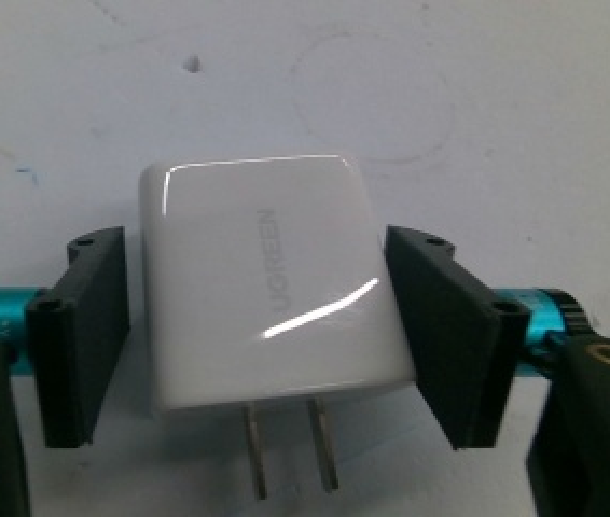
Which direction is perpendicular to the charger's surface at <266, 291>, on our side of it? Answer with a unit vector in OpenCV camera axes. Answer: x=0.23, y=-0.41, z=-0.89
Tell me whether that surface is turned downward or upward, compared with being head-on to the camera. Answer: Upward.
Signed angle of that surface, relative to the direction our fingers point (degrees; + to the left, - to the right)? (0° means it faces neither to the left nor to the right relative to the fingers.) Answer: -4
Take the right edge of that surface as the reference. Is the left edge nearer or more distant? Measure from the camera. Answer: Nearer.
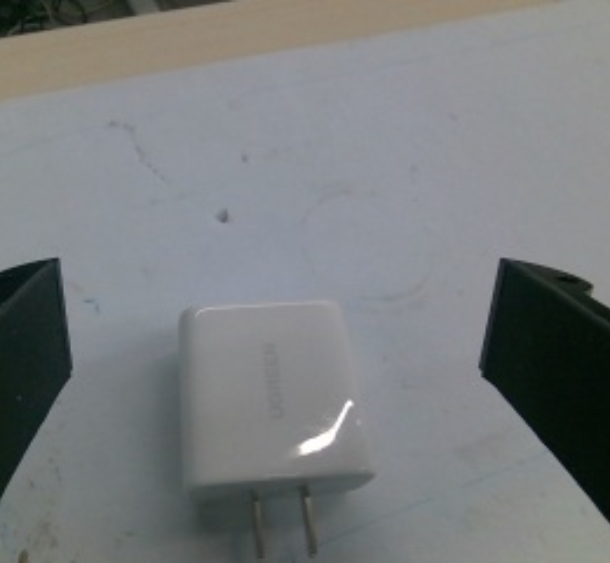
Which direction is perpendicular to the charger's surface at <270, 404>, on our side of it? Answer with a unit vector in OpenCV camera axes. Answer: x=0.15, y=-0.54, z=-0.83
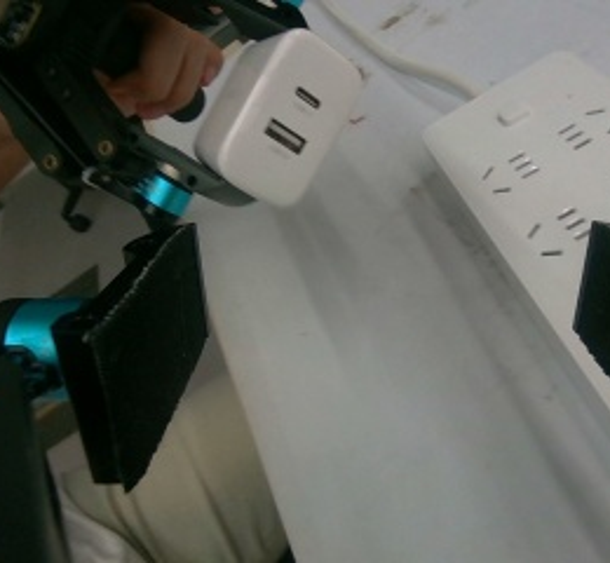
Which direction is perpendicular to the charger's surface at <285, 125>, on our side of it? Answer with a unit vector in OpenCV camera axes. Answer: x=0.23, y=0.27, z=-0.94
